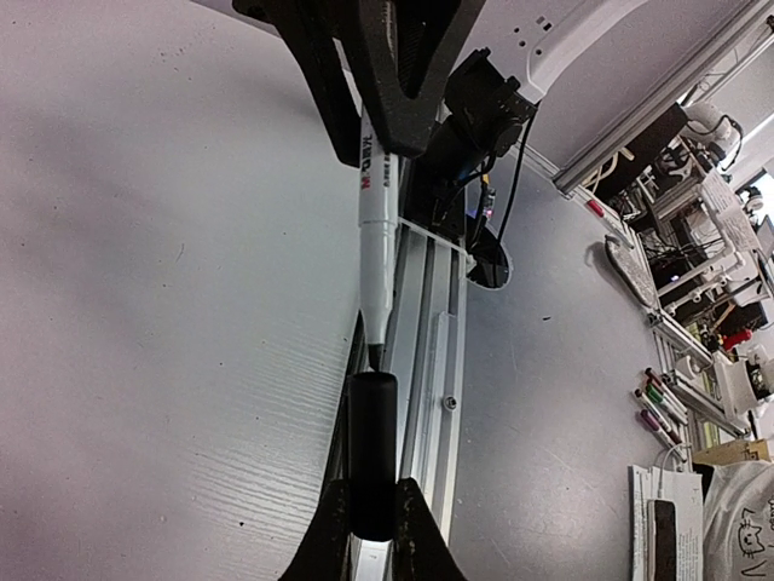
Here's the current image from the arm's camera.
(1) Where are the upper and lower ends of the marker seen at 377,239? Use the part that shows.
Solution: 379,109 and 376,369
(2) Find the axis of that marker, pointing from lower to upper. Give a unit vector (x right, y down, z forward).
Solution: [0.01, -0.99, 0.11]
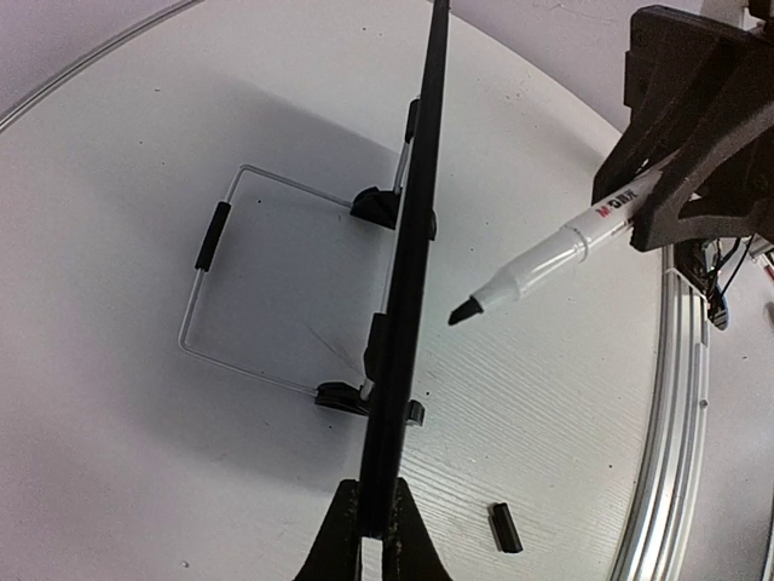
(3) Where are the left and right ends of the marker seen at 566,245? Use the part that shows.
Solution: 449,324 and 679,162
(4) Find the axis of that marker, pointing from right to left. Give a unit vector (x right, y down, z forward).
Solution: [-0.85, 0.50, -0.17]
